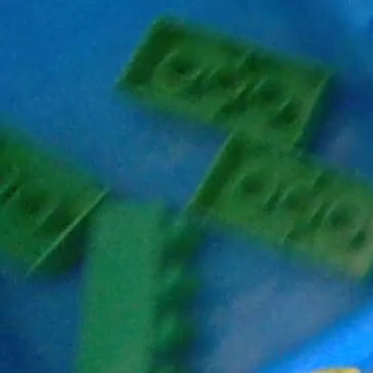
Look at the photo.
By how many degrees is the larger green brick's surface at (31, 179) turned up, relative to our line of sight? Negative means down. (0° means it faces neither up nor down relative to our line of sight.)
11
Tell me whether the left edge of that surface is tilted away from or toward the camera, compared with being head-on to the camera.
Away
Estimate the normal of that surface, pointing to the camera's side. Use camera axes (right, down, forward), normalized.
[-0.29, -0.17, -0.94]
